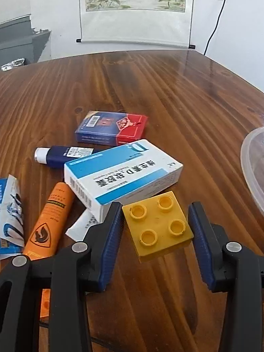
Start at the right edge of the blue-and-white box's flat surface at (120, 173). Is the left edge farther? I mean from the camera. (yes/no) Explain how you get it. Normal (right, down, forward): (0.16, -0.76, -0.62)
Result: No
